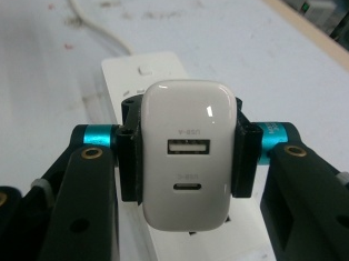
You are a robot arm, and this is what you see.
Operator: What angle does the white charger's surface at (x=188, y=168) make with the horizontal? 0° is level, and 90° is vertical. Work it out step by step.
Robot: Normal (right, down, forward): (0.03, 0.24, -0.97)
Up: (0.16, -0.56, -0.81)
Result: 49°
